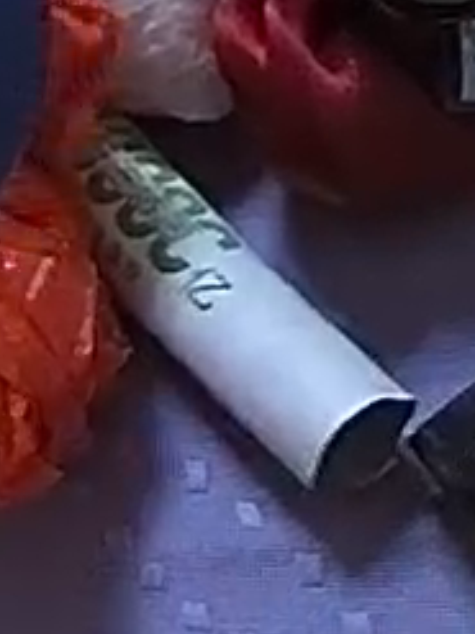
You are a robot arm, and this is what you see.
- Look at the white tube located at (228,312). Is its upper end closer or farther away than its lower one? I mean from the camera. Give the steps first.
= Ends: upper (82,143); lower (382,473)
Axis, lower to upper (right, down, forward): (-0.55, -0.63, 0.54)
Result: farther away
